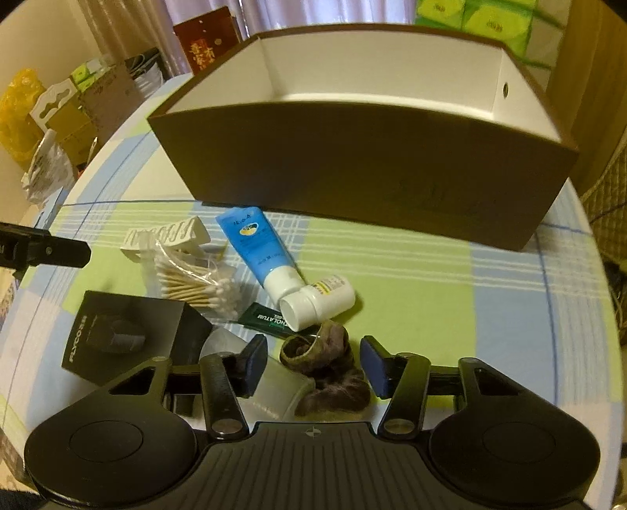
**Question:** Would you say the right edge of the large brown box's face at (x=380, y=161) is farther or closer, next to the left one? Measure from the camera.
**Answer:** Closer

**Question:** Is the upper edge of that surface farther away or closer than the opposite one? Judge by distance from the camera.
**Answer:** Closer

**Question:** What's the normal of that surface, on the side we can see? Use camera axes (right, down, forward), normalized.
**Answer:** (-0.29, 0.84, -0.47)

